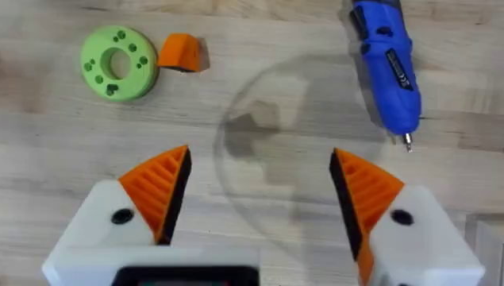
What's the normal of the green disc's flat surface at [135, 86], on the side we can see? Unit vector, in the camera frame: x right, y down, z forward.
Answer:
x=-0.05, y=0.18, z=-0.98
